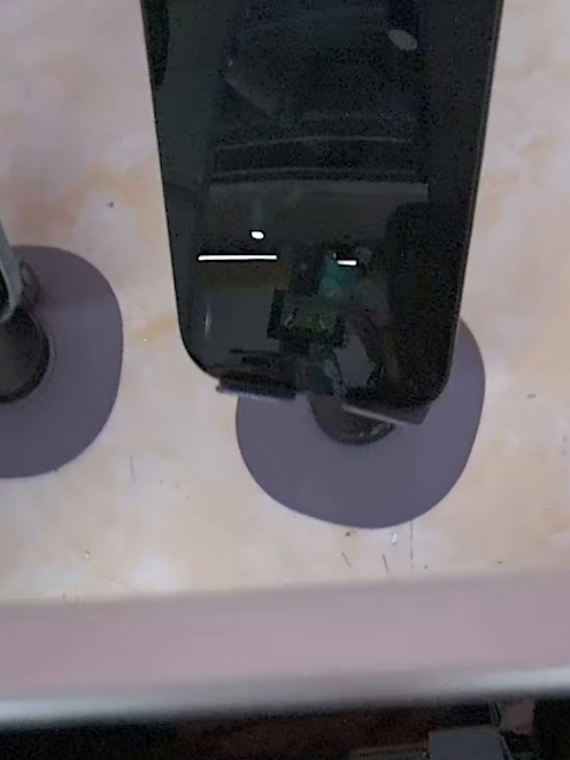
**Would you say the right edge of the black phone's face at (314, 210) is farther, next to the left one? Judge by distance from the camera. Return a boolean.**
false

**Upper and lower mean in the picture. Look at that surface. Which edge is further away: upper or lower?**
the lower edge

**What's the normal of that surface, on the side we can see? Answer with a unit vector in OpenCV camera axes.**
[-0.20, 0.46, -0.87]

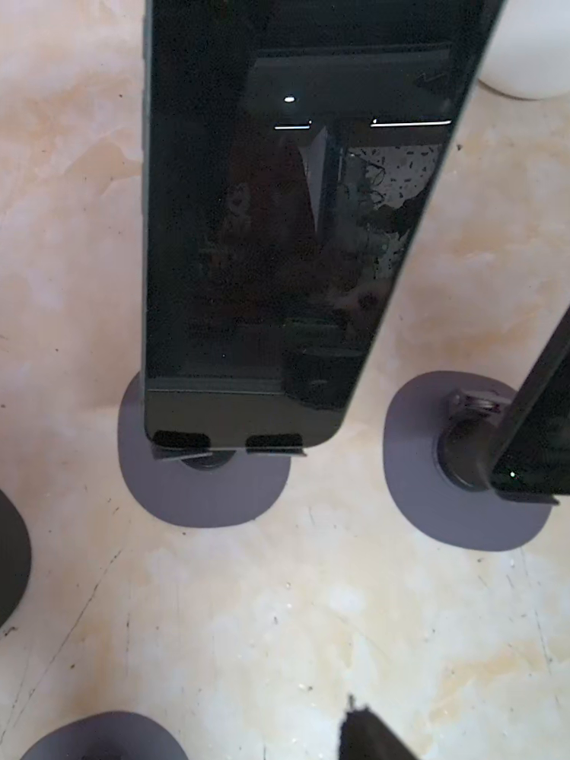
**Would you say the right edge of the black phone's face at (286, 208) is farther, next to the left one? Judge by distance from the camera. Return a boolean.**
true

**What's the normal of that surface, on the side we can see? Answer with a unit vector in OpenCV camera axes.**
[0.21, 0.64, -0.74]

